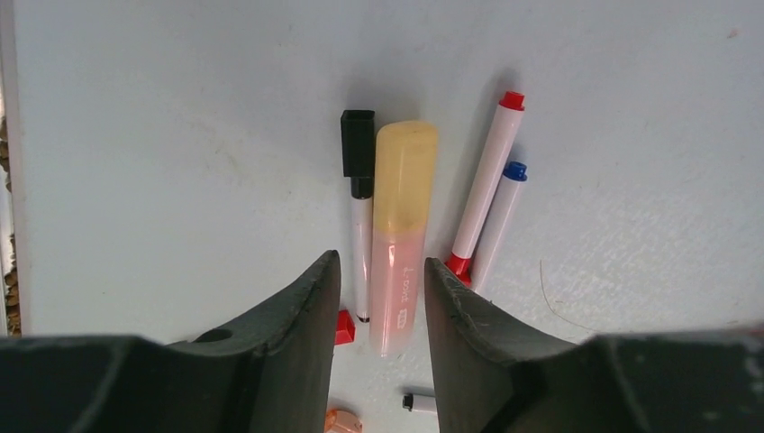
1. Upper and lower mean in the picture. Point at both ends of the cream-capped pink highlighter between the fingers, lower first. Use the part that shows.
389,356 and 407,120
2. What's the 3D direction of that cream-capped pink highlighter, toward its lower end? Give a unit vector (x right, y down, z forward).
[-0.04, 0.86, 0.51]
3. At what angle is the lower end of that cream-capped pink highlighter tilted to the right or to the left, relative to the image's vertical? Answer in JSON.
{"direction": "left", "degrees": 4}
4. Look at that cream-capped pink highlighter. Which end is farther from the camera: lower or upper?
The lower end
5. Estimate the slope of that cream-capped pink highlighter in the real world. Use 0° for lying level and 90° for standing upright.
1°
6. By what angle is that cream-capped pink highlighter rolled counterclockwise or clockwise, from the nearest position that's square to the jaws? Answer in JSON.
{"direction": "CW", "degrees": 3}
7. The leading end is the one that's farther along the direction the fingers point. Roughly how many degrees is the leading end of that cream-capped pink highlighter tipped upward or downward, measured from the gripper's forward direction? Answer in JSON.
{"direction": "up", "degrees": 71}
